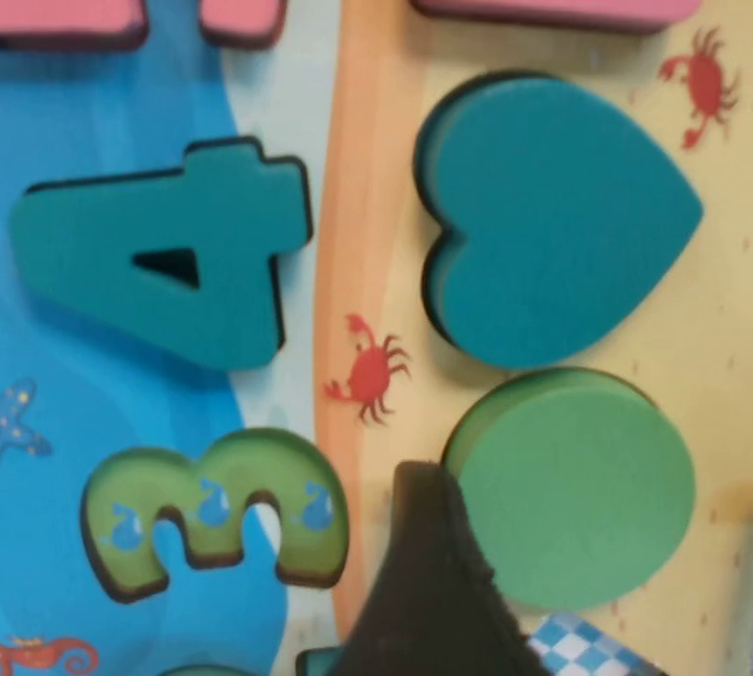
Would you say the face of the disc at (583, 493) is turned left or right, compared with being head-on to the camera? Right
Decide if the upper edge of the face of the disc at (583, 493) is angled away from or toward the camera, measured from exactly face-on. Toward the camera
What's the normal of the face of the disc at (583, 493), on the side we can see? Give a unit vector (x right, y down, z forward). x=0.08, y=0.25, z=-0.96
